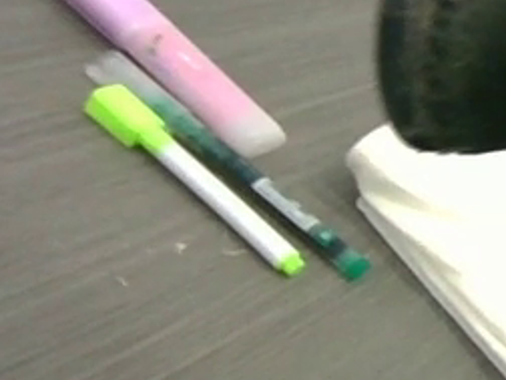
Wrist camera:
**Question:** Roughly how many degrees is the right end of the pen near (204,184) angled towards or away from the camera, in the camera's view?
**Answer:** 22 degrees towards

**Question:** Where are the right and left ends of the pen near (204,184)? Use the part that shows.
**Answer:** (300,269) and (96,90)

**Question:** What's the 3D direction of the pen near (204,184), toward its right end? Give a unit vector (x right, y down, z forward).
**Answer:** [0.64, 0.68, -0.35]

